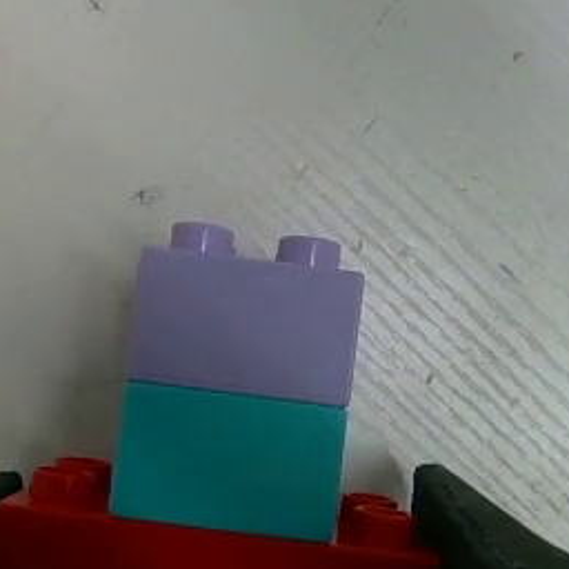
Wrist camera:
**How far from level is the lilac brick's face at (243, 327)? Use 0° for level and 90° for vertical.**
4 degrees.

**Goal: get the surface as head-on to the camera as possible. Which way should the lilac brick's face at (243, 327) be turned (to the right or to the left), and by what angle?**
Turn it to the left by 1 degree.

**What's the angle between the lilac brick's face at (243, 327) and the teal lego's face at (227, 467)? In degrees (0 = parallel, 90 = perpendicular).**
1 degree.

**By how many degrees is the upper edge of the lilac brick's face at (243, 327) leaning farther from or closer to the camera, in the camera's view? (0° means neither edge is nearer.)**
Farther from the camera by 6 degrees.

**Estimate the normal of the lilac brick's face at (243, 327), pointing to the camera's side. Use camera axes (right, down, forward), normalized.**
[0.06, -0.15, -0.99]

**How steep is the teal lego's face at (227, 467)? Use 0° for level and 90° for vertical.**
4 degrees.

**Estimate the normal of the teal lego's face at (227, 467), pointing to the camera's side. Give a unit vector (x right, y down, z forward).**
[0.04, -0.14, -0.99]

